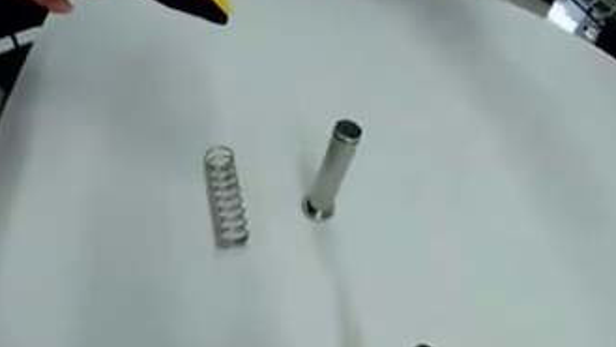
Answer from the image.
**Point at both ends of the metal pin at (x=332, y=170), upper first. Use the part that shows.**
(x=352, y=121) and (x=312, y=219)

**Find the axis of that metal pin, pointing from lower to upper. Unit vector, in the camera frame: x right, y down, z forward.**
[0.21, -0.60, -0.78]

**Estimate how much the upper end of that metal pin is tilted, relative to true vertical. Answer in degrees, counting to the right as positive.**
1

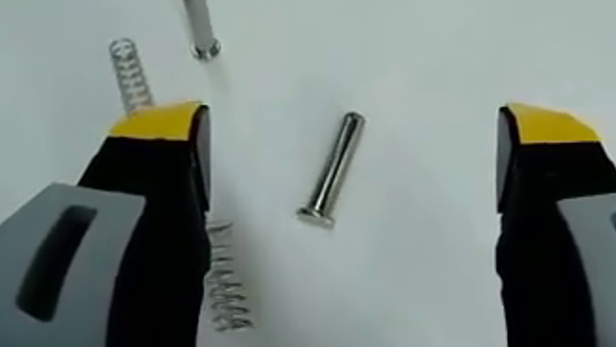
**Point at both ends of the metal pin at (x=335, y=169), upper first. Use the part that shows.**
(x=357, y=113) and (x=312, y=224)

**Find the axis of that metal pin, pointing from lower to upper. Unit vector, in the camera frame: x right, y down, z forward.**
[0.37, -0.89, 0.27]

